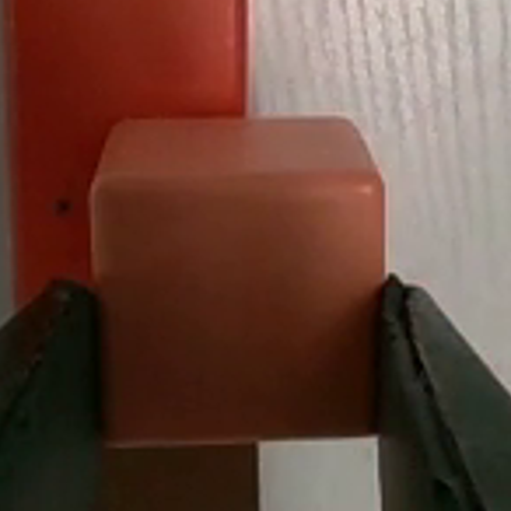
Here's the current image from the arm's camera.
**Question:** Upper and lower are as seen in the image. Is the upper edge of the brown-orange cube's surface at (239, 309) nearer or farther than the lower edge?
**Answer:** nearer

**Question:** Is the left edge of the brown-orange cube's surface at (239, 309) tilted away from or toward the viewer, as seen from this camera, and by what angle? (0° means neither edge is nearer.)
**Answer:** toward by 1°

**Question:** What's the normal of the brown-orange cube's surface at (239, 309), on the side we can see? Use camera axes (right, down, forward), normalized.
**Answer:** [0.02, 0.22, -0.97]

